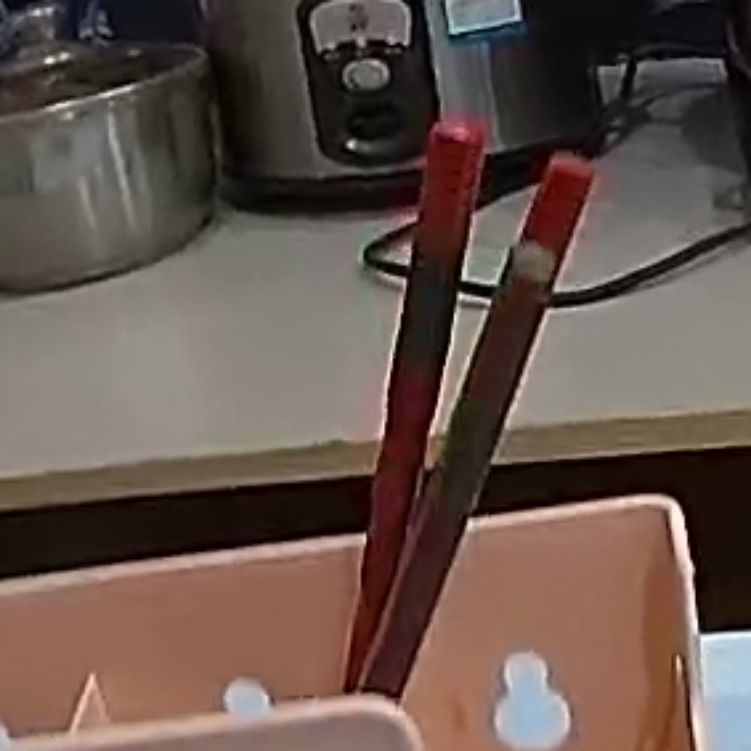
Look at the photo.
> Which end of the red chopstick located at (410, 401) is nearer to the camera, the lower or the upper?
upper
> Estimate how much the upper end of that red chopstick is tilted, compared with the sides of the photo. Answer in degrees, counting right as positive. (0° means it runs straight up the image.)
11
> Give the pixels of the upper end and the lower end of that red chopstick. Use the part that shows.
(464, 116) and (357, 687)
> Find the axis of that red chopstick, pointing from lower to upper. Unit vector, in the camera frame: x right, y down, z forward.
(0.15, -0.85, -0.51)
